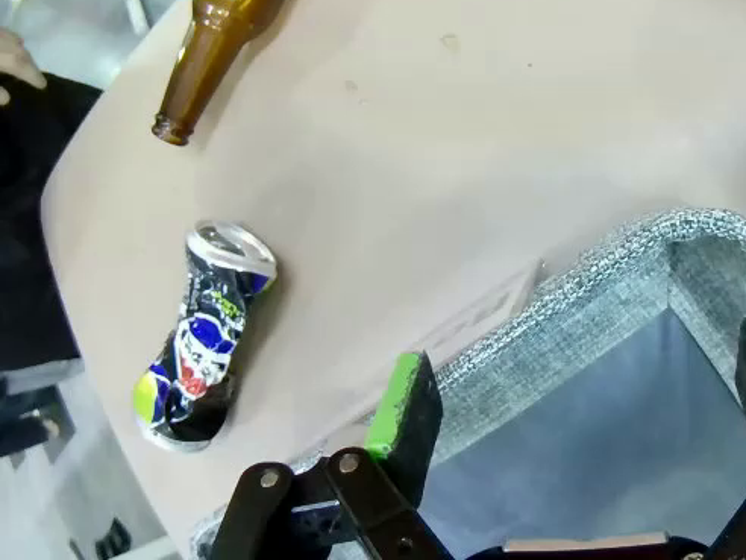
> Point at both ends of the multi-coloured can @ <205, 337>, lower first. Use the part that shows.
<171, 449> and <245, 228>
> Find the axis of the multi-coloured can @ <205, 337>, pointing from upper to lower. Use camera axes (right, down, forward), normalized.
x=-0.42, y=0.86, z=0.29
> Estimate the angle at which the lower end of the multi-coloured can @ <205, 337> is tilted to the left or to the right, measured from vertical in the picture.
to the left by 19°
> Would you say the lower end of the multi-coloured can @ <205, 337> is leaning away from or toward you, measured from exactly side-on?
away from me
